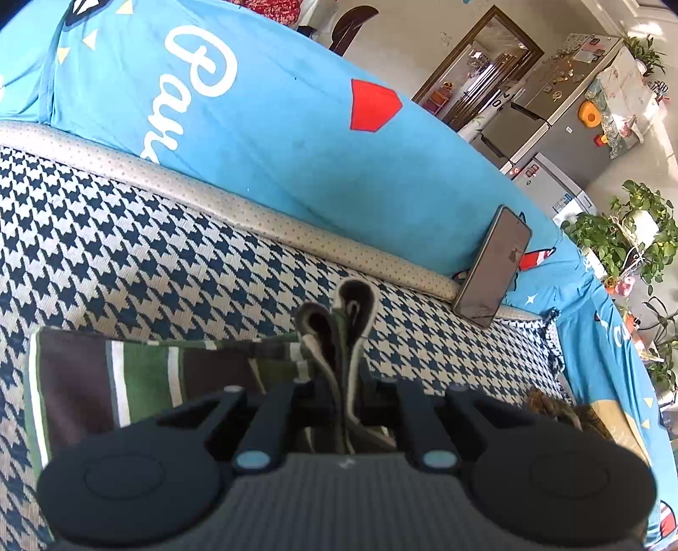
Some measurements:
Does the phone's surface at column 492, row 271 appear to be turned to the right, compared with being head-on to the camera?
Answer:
Yes
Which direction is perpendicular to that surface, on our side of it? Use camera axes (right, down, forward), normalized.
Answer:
[0.26, 0.21, -0.94]
